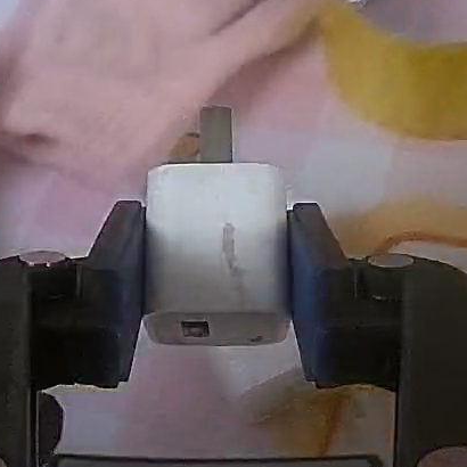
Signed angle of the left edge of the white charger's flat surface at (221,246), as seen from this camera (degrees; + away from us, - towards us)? 0
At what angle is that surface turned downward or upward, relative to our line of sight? upward by 27 degrees
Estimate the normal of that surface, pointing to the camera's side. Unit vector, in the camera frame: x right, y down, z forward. [0.02, -0.47, -0.88]
